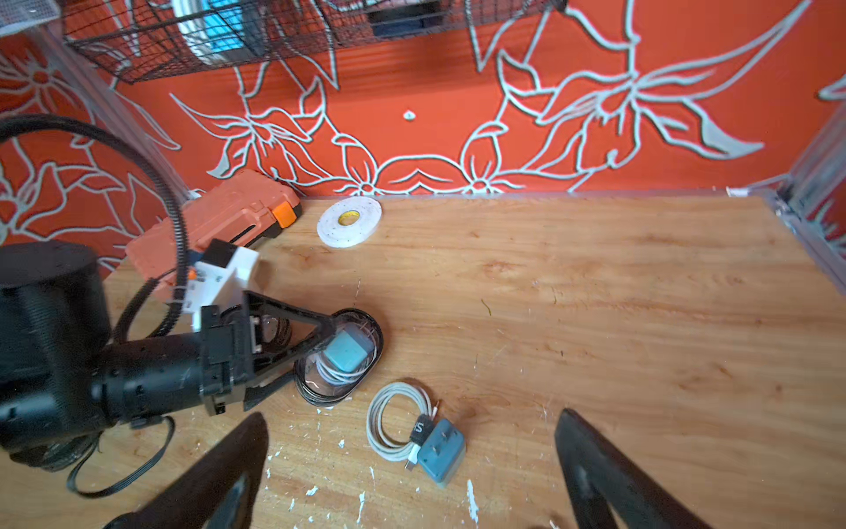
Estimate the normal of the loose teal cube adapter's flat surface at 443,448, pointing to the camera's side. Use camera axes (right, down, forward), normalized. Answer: (-0.16, -0.67, -0.73)
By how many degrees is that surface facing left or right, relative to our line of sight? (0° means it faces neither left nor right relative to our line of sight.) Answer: left by 6 degrees
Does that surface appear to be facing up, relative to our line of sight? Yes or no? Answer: yes
